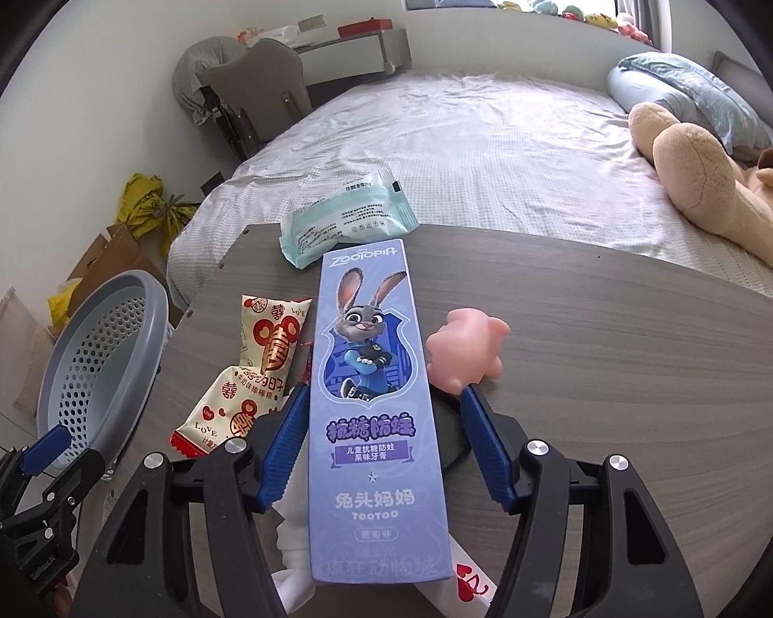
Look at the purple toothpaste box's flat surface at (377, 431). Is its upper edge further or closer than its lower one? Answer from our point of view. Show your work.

Normal (right, down, forward): x=-0.16, y=-0.63, z=-0.76
Result: Further.

